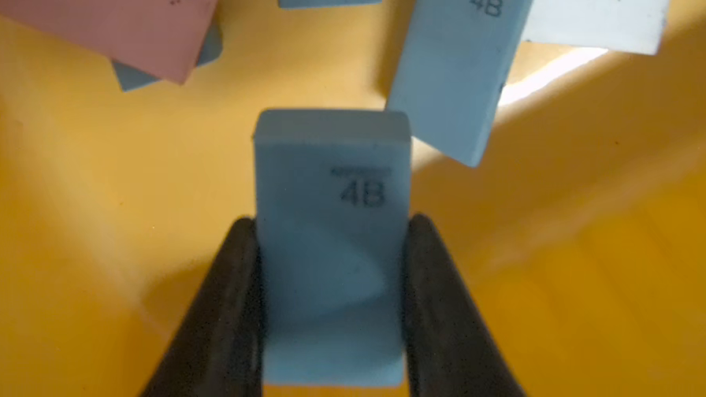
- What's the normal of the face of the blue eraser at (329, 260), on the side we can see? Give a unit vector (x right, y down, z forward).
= x=0.09, y=0.48, z=-0.87
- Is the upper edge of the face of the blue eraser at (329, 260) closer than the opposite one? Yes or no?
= yes
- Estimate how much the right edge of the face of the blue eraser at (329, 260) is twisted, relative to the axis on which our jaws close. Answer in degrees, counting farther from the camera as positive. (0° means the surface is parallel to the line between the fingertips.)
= 3
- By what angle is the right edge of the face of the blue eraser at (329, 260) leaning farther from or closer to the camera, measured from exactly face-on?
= 3 degrees farther
